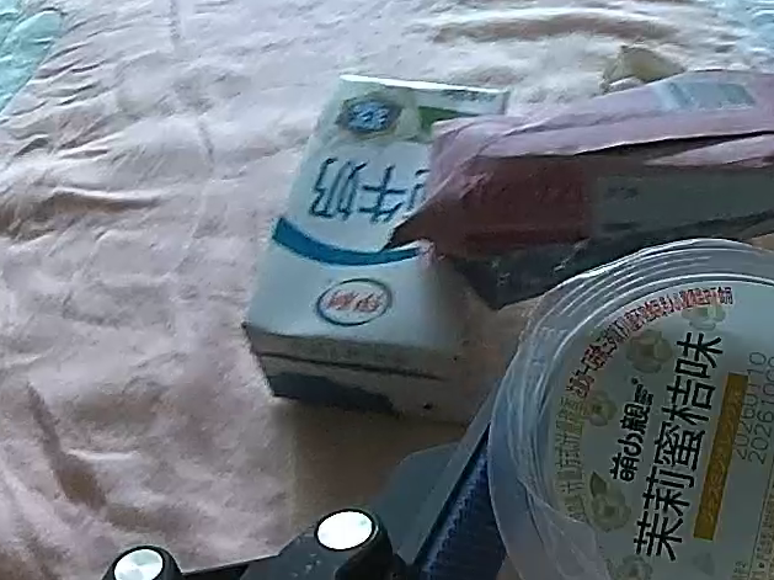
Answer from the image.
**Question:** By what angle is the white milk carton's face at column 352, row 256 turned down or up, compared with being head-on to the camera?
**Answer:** 38 degrees up

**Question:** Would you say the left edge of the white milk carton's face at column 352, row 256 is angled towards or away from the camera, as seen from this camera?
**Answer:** away

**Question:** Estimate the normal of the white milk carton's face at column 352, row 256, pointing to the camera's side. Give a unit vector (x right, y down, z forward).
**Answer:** x=-0.13, y=-0.58, z=-0.80

